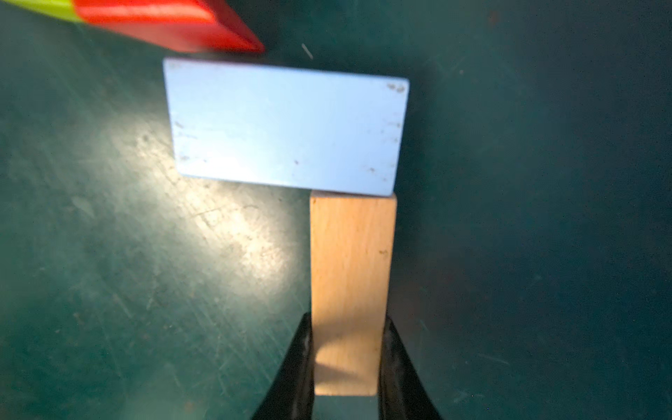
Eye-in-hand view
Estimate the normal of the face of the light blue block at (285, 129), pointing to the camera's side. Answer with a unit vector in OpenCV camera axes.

(-0.03, 0.33, -0.94)

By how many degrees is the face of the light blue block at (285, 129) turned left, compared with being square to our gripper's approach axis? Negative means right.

2

